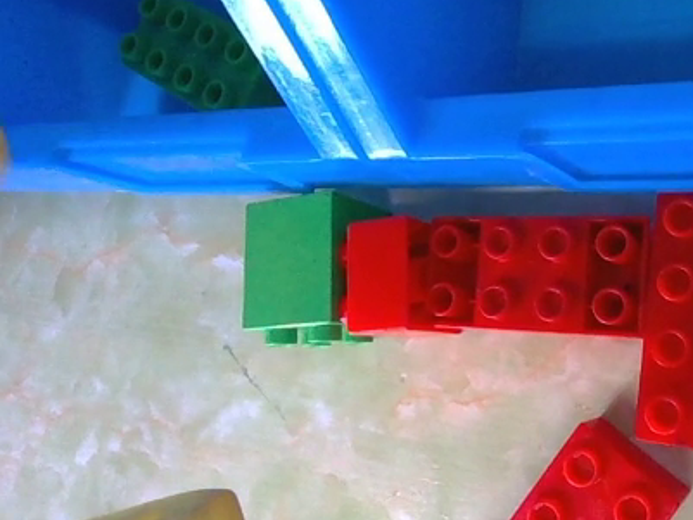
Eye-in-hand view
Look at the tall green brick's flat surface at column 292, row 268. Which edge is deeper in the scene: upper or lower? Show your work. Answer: Normal (right, down, forward): x=-0.59, y=-0.13, z=-0.80
Result: Upper.
